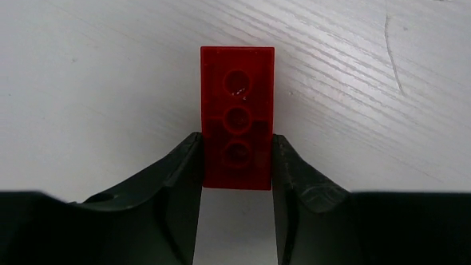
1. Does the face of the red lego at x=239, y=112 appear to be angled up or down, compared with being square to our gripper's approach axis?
Up.
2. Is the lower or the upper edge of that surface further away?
Lower.
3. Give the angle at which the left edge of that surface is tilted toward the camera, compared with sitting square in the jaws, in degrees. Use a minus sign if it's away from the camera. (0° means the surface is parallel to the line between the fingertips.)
-4
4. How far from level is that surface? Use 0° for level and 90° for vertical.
3°.
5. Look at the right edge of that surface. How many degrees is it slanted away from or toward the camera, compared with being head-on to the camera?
Toward by 7°.
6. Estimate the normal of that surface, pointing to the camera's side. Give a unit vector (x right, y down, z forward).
(-0.12, 0.26, -0.96)
